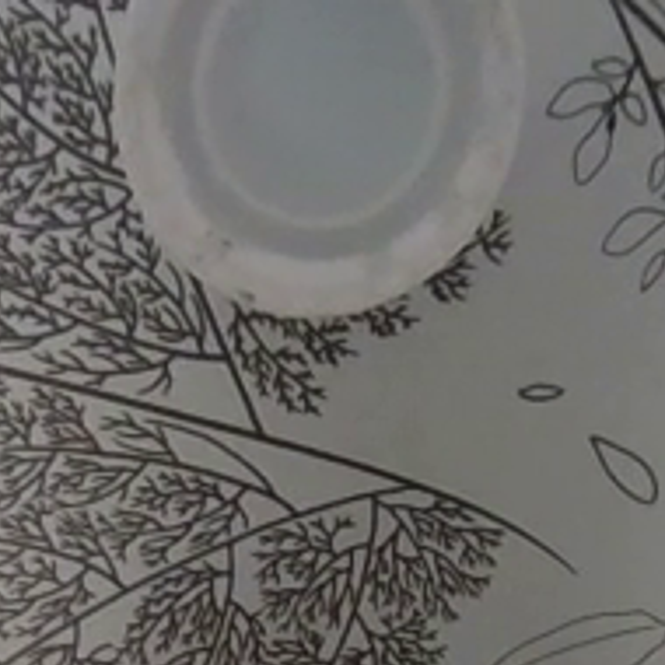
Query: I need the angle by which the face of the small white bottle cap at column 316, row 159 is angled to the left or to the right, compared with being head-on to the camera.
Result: 2 degrees left.
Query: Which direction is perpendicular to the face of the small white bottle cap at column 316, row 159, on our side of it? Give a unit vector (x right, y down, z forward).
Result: [-0.02, 0.23, -0.97]
